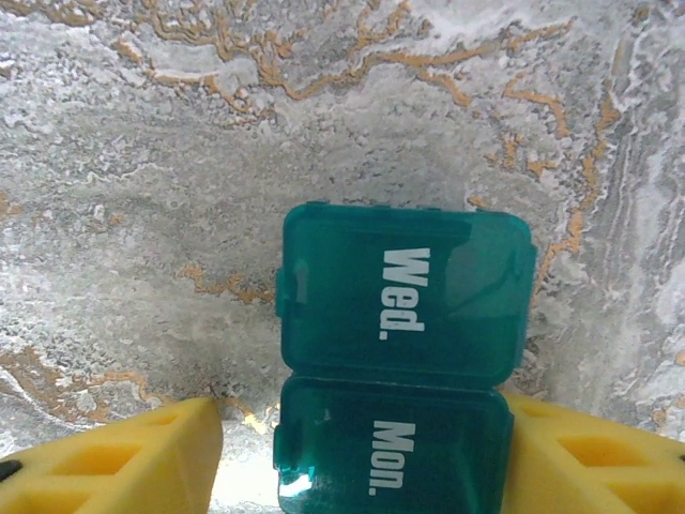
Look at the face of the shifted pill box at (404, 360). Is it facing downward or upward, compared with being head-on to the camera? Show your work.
Normal (right, down, forward): (-0.03, 0.16, -0.99)
Result: Downward.
